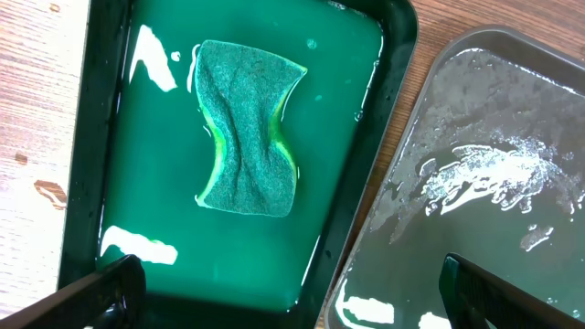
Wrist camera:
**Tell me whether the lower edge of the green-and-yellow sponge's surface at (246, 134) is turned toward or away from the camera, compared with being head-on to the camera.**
Away.

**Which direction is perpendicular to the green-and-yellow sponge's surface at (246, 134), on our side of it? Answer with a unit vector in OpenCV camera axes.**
x=0.11, y=0.26, z=-0.96

